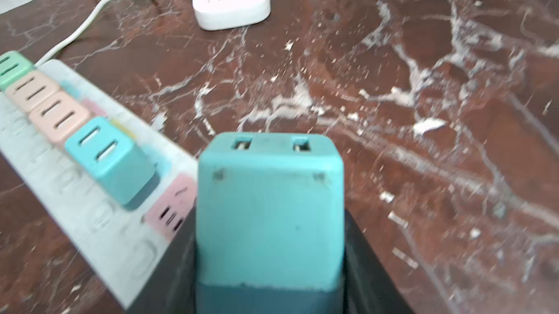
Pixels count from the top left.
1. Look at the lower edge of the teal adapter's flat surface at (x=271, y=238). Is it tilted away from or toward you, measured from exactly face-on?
away
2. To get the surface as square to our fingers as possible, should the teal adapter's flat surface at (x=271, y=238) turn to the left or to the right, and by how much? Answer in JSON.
{"turn": "right", "degrees": 4}
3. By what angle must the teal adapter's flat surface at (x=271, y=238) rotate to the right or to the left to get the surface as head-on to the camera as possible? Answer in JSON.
{"turn": "right", "degrees": 4}
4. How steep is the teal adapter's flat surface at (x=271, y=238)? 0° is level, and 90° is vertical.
43 degrees
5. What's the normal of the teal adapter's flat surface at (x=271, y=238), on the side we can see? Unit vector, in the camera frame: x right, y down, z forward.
[-0.03, 0.25, -0.97]
